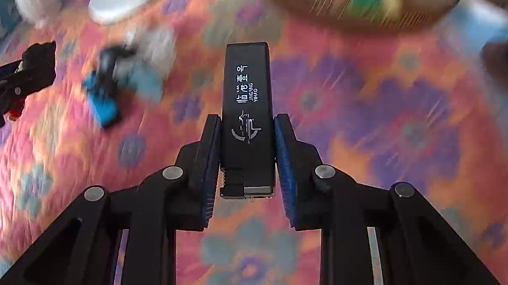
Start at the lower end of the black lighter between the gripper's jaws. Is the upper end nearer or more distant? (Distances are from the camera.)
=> More distant
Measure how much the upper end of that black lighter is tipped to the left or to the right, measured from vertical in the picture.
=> 0°
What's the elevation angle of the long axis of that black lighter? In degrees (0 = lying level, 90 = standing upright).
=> 13°
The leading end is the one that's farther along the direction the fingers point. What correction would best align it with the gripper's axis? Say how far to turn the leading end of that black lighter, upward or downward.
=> Turn it 42° downward
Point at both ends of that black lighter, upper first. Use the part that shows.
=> (247, 42) and (247, 199)
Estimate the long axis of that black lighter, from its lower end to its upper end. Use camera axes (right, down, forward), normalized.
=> (-0.01, -0.97, 0.24)
